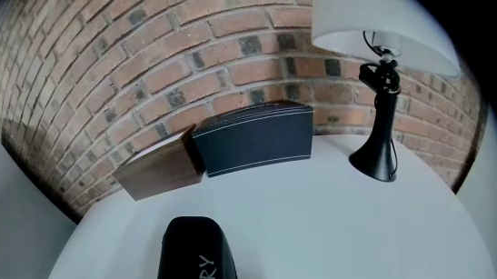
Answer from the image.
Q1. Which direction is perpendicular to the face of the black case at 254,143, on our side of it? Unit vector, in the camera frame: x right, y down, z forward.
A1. (0.12, 0.32, -0.94)

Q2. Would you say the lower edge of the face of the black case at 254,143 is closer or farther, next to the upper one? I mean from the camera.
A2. farther

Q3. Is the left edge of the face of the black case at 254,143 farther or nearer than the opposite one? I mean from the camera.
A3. nearer

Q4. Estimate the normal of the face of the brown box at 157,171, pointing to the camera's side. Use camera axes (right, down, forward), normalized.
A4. (0.10, 0.29, -0.95)

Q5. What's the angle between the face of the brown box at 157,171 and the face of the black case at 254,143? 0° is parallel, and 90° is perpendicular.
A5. 2°

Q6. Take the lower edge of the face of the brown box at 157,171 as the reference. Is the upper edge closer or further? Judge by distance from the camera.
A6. closer

